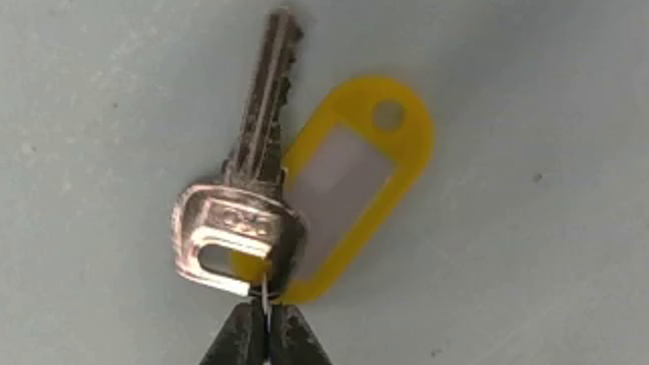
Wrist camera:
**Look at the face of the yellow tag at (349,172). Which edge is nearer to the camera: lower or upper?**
the upper edge

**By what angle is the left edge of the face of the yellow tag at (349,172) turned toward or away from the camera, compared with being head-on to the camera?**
5° toward the camera

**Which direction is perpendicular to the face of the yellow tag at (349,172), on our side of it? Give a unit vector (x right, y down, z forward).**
[0.05, 0.29, -0.96]

